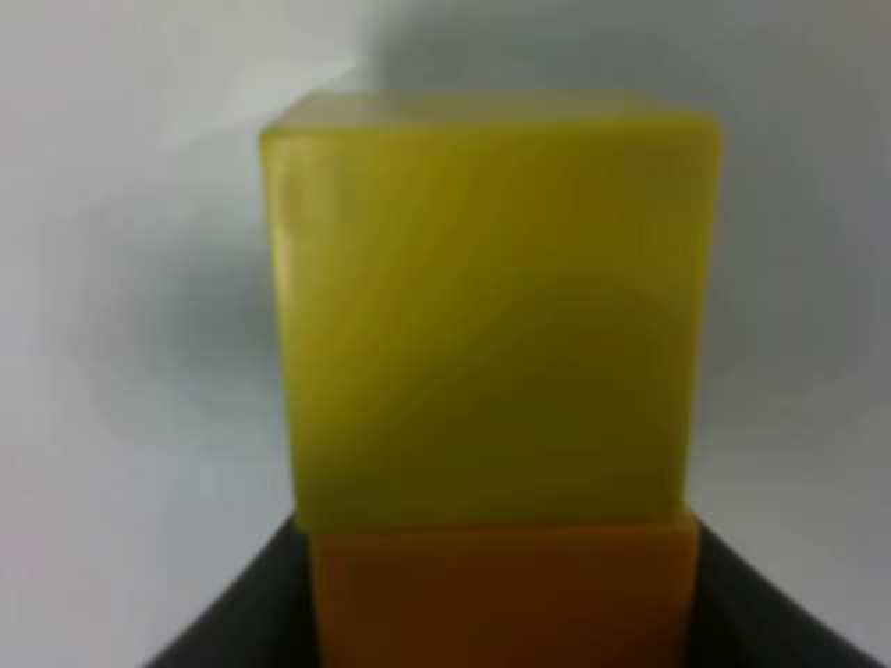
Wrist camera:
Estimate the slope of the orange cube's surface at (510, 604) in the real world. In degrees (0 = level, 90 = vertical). 4 degrees
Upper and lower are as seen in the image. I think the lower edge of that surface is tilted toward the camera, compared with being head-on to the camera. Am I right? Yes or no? no
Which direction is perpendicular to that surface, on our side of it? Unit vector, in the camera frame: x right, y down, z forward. (0.02, 0.31, -0.95)
